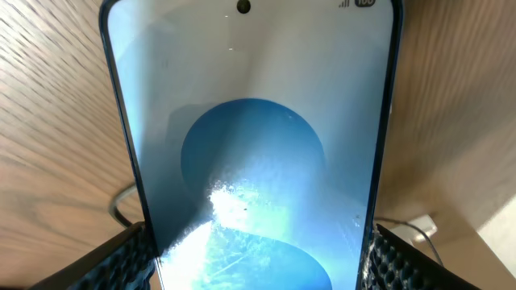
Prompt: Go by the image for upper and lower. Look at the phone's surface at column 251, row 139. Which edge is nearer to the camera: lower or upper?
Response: The upper edge

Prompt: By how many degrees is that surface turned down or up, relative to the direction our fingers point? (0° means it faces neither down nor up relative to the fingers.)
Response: Up by 5 degrees

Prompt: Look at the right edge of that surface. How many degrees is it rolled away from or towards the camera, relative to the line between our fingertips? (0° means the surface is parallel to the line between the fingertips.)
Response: Towards the camera by 2 degrees

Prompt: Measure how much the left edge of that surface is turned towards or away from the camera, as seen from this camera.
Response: Away from the camera by 4 degrees

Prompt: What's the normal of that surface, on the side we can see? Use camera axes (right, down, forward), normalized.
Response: (-0.04, 0.36, -0.93)

